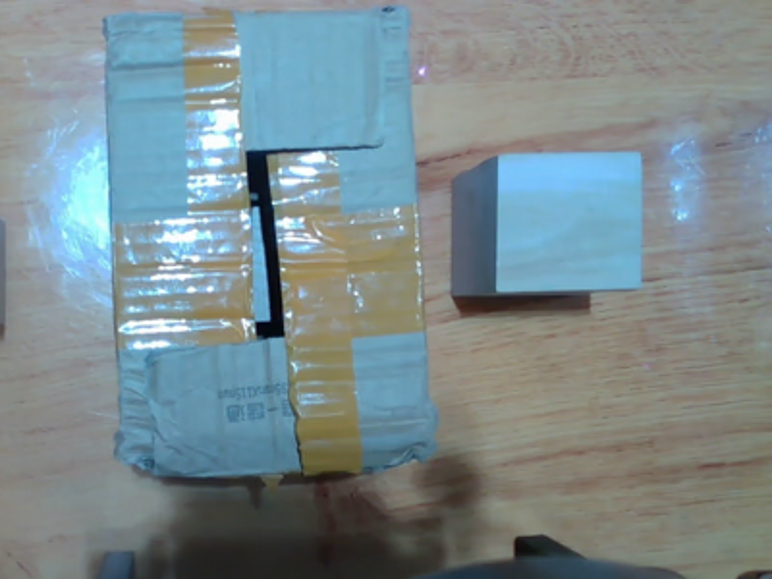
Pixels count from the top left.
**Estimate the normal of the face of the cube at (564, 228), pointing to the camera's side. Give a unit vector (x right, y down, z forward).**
(0.27, -0.02, -0.96)

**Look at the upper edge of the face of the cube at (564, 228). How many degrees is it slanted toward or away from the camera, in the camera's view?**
5 degrees away from the camera

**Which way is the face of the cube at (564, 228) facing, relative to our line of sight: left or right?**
right

